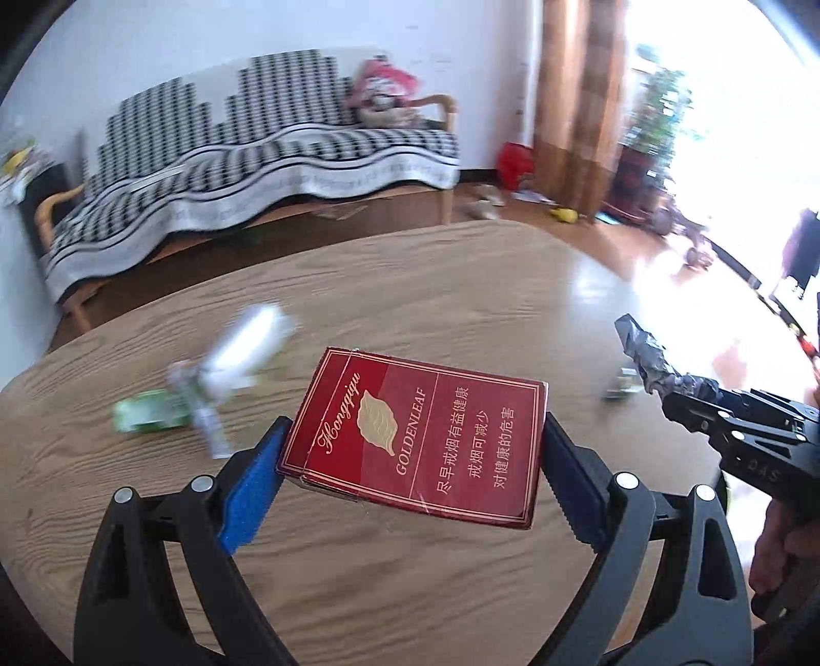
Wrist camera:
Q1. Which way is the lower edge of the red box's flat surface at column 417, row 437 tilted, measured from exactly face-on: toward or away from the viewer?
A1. toward

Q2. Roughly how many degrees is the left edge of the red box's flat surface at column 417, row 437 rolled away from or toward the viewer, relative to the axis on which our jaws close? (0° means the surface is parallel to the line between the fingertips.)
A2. away by 2 degrees

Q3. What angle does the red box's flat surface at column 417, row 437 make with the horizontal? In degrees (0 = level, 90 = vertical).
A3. 7 degrees

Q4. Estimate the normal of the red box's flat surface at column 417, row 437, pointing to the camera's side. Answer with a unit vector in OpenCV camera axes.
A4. (-0.02, -0.65, -0.76)

